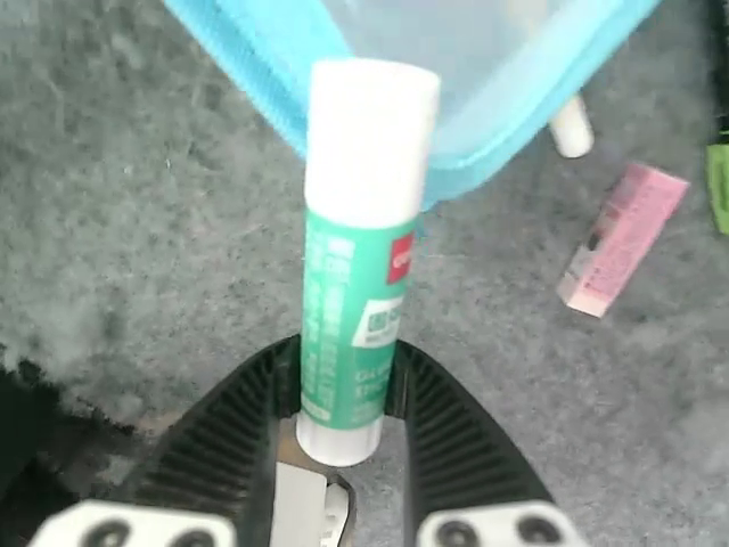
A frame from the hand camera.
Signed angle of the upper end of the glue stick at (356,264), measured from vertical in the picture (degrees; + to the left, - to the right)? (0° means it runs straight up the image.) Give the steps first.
Ends: upper (376,60); lower (337,466)
Result: -5
